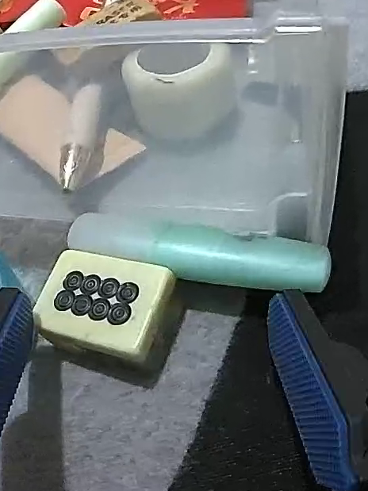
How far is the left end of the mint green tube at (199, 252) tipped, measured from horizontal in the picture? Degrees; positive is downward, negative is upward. -11
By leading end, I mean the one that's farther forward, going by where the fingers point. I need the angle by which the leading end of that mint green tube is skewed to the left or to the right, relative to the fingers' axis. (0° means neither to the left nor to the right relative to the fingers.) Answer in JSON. {"direction": "left", "degrees": 70}
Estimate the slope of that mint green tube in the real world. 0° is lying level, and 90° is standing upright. 4 degrees
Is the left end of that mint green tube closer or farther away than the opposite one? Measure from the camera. farther away
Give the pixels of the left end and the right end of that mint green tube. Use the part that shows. (70, 225) and (329, 276)
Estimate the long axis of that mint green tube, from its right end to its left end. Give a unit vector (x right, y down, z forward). [-0.96, -0.19, 0.22]
